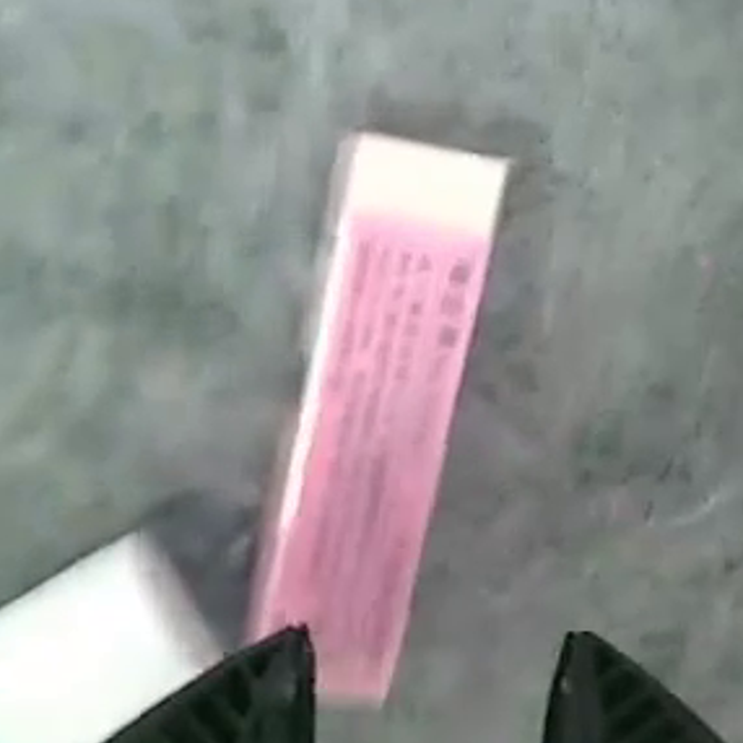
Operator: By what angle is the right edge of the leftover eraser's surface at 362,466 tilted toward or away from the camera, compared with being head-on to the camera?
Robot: 2° away from the camera.
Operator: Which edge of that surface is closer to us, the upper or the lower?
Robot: The upper edge.
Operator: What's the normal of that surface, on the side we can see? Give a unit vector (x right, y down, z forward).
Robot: [0.05, 0.14, -0.99]
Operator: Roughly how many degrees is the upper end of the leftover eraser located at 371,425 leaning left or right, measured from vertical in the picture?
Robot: 13° right.
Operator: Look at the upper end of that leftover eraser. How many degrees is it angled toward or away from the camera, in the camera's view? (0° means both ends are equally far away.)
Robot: 10° toward the camera.
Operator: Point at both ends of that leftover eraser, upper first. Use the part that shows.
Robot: 436,146 and 308,699
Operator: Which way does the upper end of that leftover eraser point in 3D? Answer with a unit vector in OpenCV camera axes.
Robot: [0.22, -0.97, -0.11]
